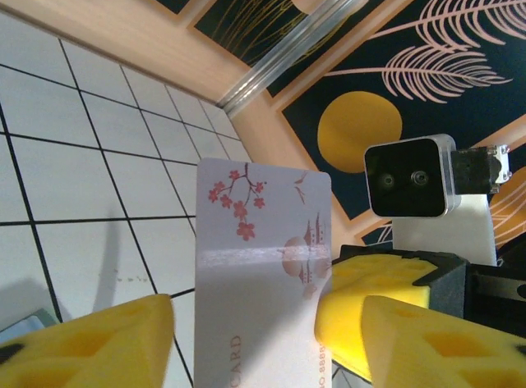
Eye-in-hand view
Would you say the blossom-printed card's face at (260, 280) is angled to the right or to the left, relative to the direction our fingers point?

To the right

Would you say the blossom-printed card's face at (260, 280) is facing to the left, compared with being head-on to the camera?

No

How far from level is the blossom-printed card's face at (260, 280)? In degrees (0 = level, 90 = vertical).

41°

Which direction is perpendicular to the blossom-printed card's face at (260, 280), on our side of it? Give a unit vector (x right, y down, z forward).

(0.57, -0.01, -0.82)

